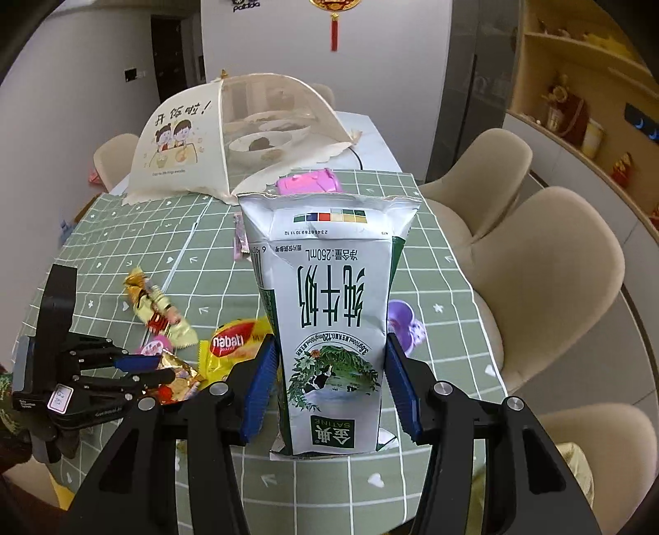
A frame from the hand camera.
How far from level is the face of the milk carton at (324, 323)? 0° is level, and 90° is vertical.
51 degrees
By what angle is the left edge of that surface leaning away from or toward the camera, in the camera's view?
2 degrees toward the camera
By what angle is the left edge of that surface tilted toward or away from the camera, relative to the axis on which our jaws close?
3 degrees toward the camera
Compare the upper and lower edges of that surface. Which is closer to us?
the upper edge
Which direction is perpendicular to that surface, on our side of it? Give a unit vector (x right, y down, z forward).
[0.05, 0.14, -0.99]
